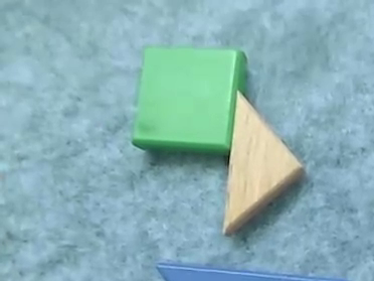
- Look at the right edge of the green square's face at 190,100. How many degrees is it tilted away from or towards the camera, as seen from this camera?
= towards the camera by 26°
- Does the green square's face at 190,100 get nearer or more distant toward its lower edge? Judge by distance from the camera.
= nearer
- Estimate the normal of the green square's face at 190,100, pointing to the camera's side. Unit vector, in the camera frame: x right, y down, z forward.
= [-0.42, -0.28, -0.86]
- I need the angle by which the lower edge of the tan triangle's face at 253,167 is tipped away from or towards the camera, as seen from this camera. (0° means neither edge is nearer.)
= towards the camera by 14°
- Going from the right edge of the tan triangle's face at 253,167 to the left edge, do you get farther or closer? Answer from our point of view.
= farther
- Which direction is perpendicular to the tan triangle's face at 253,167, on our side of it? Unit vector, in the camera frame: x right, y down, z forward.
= [-0.41, -0.28, -0.87]
